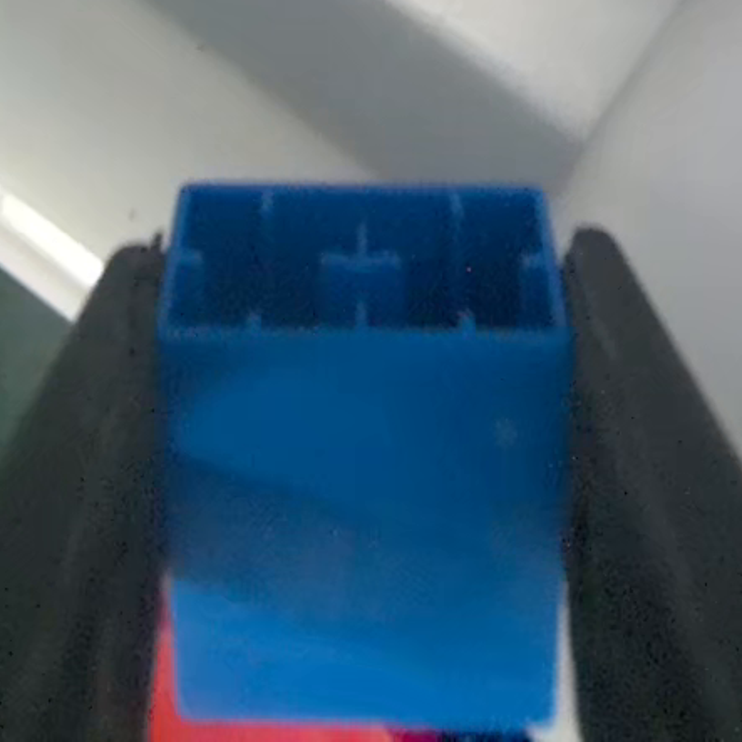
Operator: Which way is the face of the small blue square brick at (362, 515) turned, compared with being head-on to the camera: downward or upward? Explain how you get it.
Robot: Normal (right, down, forward): [0.02, 0.61, -0.79]
Result: Down
